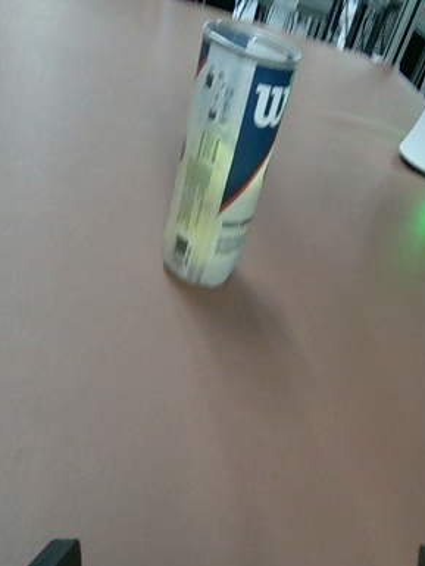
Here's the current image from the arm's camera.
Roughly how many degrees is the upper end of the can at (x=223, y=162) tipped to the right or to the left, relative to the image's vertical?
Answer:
13° right
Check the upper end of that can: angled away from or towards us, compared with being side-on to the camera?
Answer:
Towards
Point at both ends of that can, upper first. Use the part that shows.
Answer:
(x=254, y=26) and (x=195, y=284)
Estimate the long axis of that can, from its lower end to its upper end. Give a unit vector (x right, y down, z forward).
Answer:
(0.21, -0.81, -0.55)
